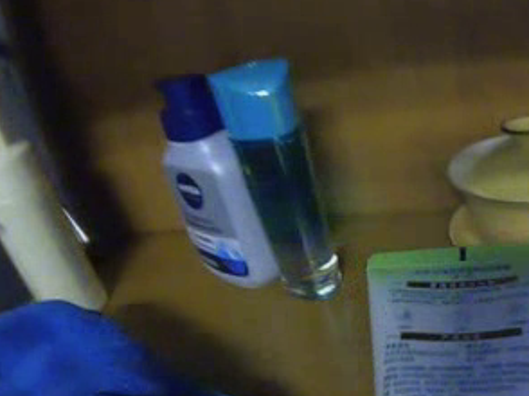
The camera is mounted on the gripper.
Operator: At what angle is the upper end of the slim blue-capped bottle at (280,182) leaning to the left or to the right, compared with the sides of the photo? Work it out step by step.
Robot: Ends: upper (244,64); lower (322,299)
Result: to the left by 18 degrees
